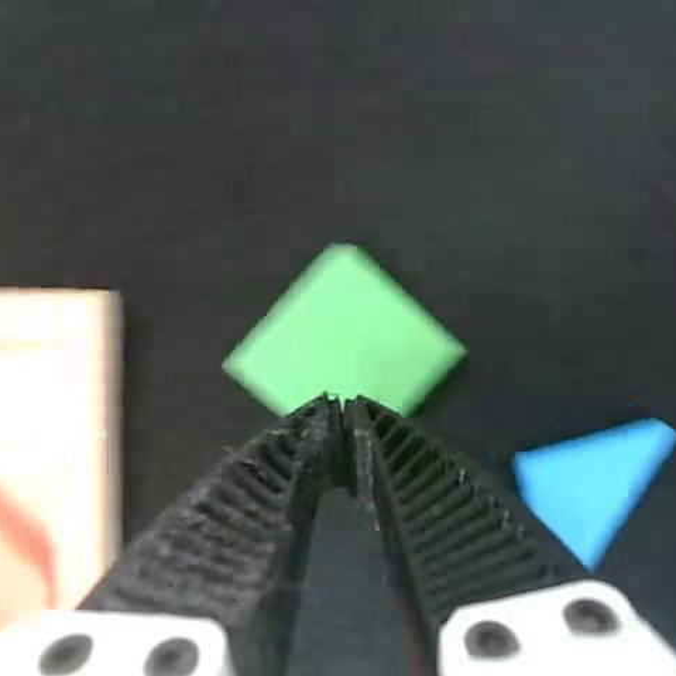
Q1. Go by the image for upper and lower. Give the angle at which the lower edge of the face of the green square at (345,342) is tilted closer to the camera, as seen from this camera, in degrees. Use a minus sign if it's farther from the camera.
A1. -3

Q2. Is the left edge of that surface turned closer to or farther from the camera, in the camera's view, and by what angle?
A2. farther from the camera by 2 degrees

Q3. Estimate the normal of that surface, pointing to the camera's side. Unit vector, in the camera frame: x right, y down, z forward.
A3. x=-0.05, y=0.04, z=-1.00

